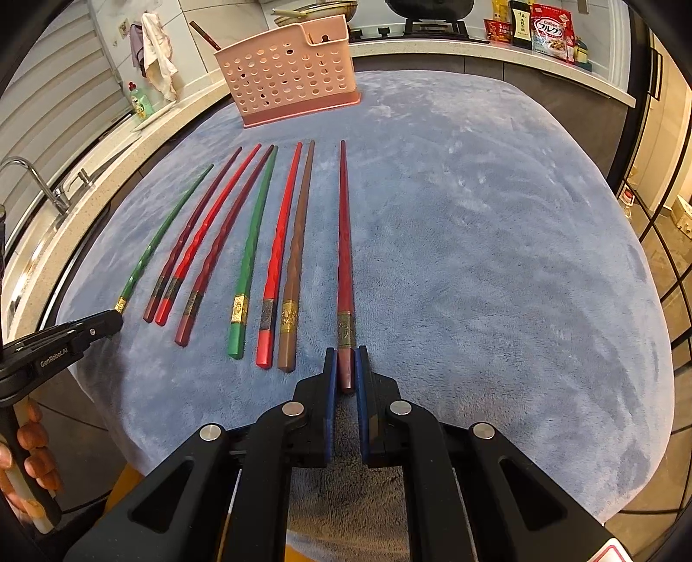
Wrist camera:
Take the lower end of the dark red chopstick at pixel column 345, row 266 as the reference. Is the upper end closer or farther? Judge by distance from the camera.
Farther.
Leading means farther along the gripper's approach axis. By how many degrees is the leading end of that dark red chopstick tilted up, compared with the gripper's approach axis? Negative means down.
42
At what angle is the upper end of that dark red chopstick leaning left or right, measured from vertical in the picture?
1° left.
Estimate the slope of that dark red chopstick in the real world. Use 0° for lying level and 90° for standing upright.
1°.
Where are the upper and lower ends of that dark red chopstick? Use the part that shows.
column 343, row 141 and column 347, row 392
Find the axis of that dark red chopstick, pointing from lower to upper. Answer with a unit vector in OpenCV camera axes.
[-0.01, -0.81, 0.58]
